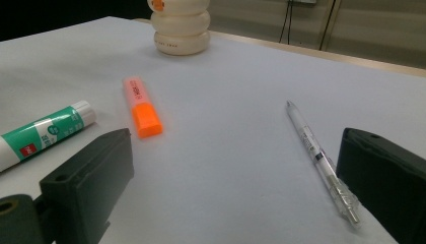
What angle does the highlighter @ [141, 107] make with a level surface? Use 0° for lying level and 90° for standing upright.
0 degrees
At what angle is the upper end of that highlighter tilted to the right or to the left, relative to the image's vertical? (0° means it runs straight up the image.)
to the left by 21 degrees
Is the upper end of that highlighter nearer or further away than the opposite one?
further away
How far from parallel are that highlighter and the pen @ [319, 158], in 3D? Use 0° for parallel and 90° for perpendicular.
22 degrees
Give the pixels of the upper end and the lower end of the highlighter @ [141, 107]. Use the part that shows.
[129, 77] and [152, 135]
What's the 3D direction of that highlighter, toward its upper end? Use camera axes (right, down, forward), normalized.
[-0.43, -0.56, 0.71]
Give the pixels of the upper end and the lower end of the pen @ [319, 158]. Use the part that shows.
[286, 101] and [359, 226]
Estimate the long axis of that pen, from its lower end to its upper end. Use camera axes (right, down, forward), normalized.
[-0.06, -0.62, 0.78]
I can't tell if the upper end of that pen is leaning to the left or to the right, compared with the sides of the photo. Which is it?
to the left
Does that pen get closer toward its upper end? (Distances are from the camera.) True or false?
false
